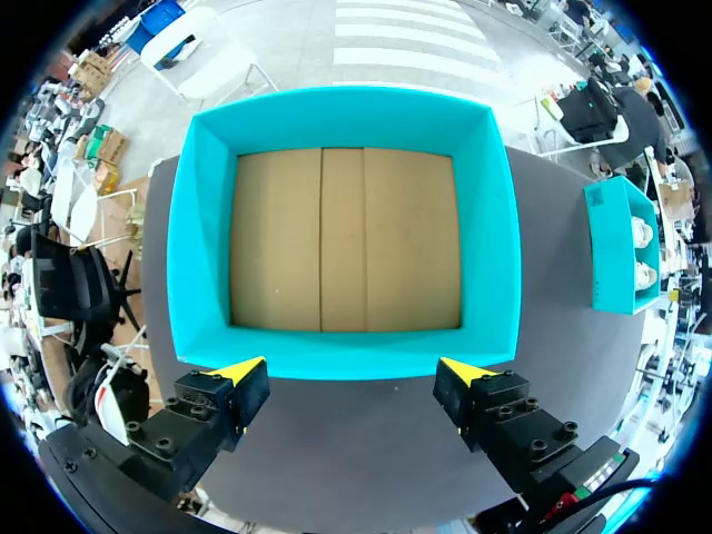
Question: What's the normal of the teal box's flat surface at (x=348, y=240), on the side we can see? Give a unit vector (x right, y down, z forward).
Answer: (0.03, -0.01, -1.00)

